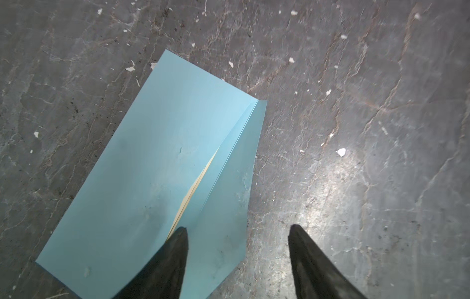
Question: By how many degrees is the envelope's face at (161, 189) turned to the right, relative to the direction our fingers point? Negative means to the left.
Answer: -4

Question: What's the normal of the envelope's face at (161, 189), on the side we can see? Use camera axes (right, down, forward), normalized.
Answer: (-0.07, -0.10, -0.99)

